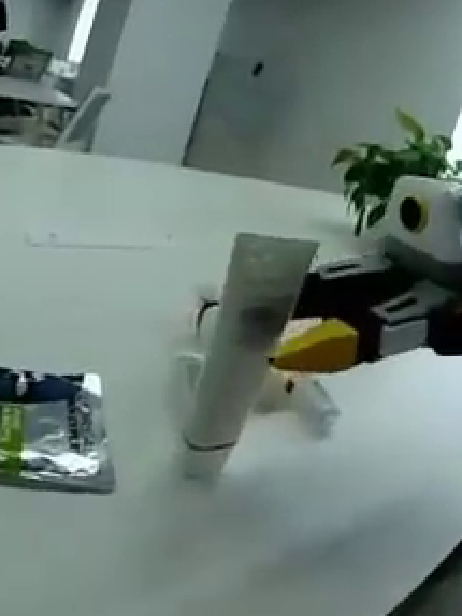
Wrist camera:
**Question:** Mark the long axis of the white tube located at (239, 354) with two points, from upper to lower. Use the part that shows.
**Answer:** (282, 229) and (193, 477)

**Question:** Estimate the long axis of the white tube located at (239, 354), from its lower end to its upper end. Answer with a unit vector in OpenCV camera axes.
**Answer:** x=0.28, y=-0.87, z=-0.41

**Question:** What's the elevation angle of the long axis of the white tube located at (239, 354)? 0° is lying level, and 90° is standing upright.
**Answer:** 88 degrees

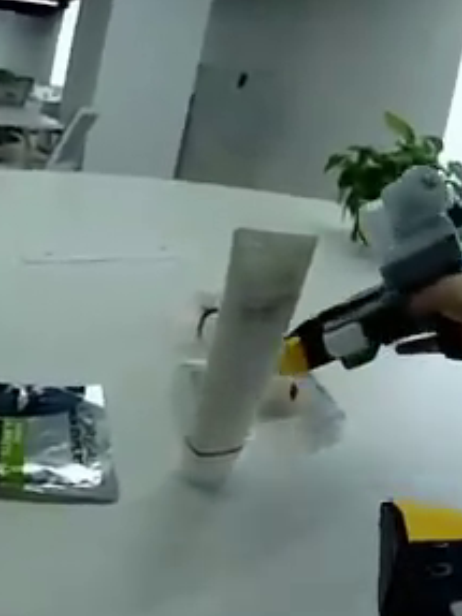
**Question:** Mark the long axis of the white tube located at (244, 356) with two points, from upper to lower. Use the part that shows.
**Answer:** (277, 226) and (204, 484)

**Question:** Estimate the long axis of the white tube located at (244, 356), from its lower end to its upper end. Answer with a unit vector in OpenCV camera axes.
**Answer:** x=0.22, y=-0.89, z=-0.40

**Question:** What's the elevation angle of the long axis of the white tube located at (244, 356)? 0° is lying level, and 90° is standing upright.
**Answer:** 88 degrees

